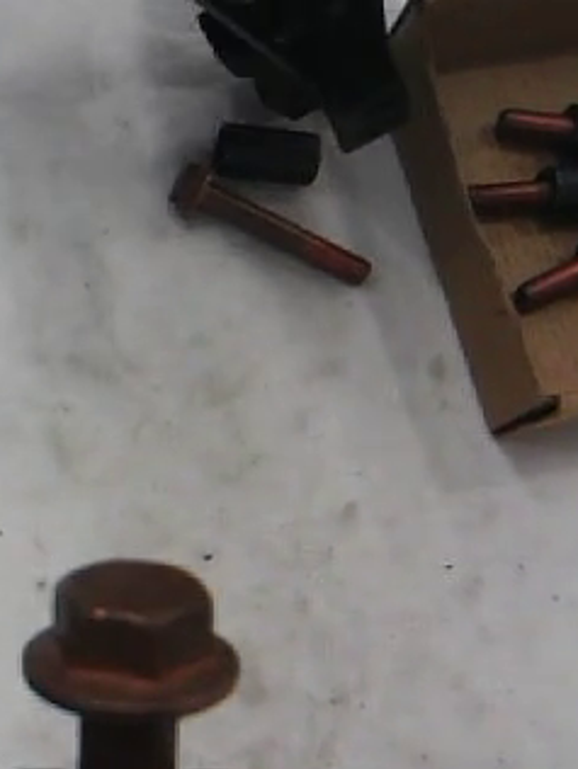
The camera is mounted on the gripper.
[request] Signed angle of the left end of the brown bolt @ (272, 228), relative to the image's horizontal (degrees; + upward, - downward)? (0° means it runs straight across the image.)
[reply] 26
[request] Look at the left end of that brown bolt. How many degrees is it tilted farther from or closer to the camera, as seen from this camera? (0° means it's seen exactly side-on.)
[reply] closer to the camera by 10°
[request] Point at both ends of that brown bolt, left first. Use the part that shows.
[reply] (176, 181) and (368, 276)
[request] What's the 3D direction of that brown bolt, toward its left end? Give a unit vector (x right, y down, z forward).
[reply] [-0.88, -0.42, -0.24]
